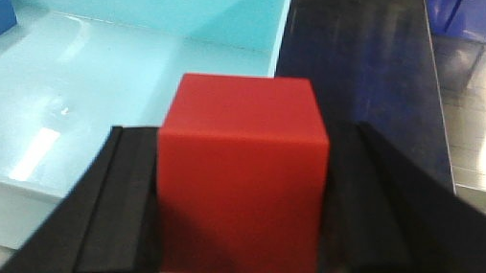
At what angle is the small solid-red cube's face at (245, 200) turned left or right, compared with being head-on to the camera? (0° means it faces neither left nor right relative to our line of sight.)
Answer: 6 degrees right
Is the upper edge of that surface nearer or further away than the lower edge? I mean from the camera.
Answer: Nearer
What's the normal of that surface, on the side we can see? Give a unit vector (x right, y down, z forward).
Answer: x=0.07, y=0.58, z=-0.81
